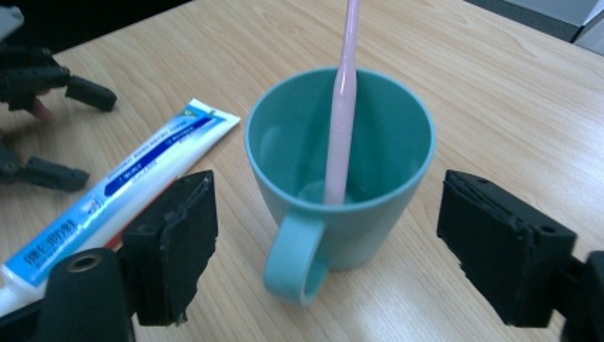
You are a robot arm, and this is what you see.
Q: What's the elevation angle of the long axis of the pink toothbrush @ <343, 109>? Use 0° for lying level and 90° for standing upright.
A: 44 degrees
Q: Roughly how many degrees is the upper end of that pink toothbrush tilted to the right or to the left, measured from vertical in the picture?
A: Right by 6 degrees
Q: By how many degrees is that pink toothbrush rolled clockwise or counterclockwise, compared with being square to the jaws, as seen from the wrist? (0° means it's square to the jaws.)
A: CW by 5 degrees
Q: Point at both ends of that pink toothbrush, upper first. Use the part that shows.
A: <354, 0> and <333, 205>
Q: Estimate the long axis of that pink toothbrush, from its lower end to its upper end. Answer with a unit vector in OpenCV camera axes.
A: (0.09, -0.98, -0.16)
